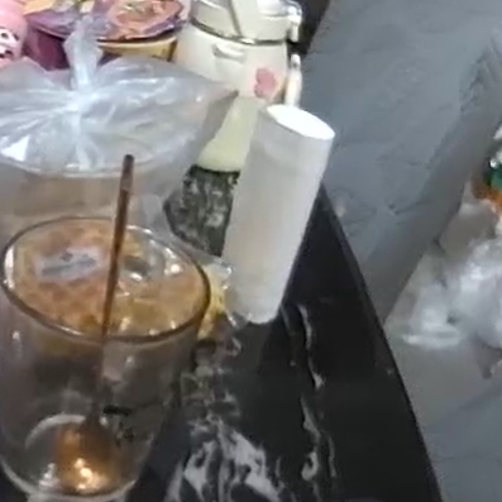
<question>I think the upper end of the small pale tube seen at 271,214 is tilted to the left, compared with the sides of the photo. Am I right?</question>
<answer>no</answer>
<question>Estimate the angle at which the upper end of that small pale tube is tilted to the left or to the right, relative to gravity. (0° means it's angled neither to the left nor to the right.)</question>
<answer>left by 3 degrees</answer>
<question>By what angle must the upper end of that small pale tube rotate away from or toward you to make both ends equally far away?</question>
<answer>turn it away from me by 26 degrees</answer>
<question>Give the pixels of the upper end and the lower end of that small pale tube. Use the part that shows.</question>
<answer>295,106 and 244,321</answer>
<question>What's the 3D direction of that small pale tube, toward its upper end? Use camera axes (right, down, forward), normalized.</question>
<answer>(0.21, -0.85, -0.48)</answer>
